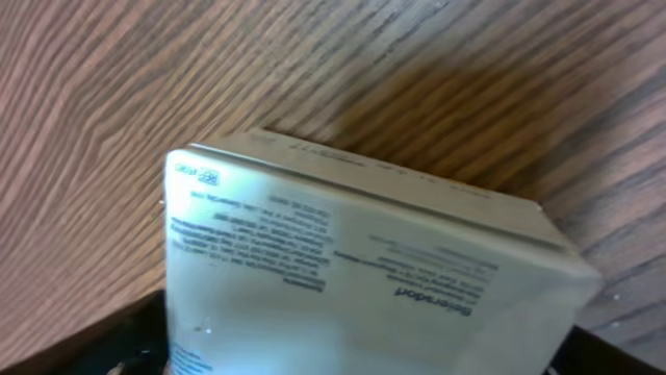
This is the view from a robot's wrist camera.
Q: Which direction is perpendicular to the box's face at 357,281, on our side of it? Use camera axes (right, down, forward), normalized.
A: x=-0.19, y=0.28, z=-0.94
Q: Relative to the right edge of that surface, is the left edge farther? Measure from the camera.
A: yes
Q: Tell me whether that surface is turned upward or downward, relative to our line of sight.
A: downward
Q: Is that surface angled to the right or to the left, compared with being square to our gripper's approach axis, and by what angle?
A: to the left by 11°
